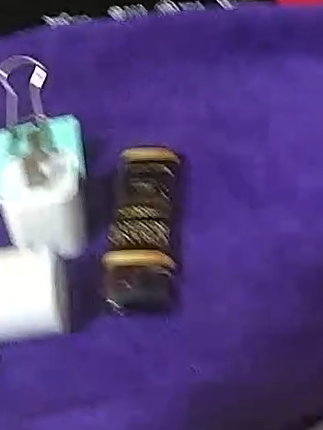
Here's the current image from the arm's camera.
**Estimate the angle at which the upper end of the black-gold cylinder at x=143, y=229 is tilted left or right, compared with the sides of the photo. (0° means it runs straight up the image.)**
4 degrees right

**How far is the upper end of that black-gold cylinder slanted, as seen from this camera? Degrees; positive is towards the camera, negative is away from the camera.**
-45

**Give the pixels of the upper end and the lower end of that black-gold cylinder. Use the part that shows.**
x=151, y=146 and x=138, y=314

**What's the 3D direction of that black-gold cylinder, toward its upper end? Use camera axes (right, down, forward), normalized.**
(0.03, -0.70, 0.71)

